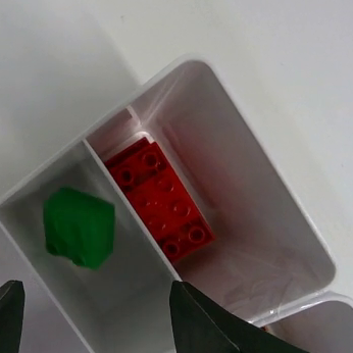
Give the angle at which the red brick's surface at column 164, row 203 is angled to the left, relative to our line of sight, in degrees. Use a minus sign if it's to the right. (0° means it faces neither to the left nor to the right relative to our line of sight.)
-4

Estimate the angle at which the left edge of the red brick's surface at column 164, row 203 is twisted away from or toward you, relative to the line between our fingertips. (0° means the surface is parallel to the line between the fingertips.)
5° away from me

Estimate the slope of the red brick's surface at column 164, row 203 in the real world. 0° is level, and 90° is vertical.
6°

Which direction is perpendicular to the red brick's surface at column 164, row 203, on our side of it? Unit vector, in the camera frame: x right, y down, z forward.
(0.11, -0.05, -0.99)

